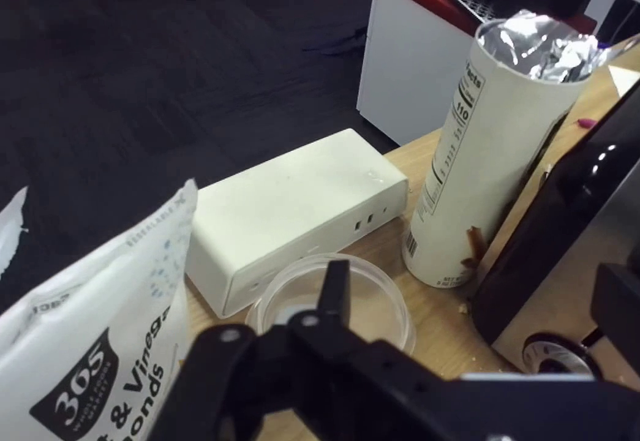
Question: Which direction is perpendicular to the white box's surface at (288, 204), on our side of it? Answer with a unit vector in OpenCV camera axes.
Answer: [0.09, -0.64, -0.76]

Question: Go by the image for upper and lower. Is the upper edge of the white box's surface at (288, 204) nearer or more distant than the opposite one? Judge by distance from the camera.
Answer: more distant

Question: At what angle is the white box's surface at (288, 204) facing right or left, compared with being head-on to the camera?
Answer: 3° right

